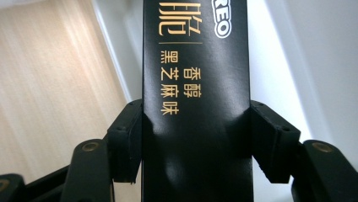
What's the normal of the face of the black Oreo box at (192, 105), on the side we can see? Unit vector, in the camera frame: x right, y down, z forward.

x=0.04, y=-0.07, z=-1.00

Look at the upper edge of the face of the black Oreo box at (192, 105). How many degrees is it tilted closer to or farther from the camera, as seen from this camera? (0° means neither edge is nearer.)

2 deg farther

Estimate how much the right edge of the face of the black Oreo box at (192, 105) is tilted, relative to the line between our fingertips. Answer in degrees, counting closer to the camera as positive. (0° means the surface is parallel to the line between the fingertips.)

-2

